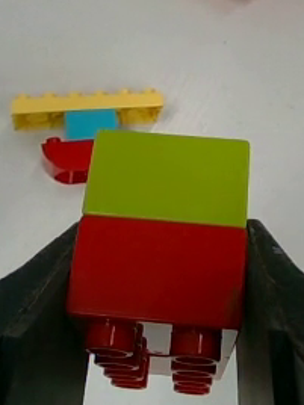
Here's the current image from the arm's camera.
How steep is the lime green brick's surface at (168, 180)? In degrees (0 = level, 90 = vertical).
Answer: 15 degrees
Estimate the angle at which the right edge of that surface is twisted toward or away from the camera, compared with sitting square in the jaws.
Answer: Away from the camera by 1 degree
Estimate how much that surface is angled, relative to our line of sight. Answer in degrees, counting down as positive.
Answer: -26
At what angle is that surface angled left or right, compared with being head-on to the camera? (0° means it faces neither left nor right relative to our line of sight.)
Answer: Left by 1 degree
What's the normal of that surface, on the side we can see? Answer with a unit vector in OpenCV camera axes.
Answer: x=-0.04, y=-0.40, z=-0.91
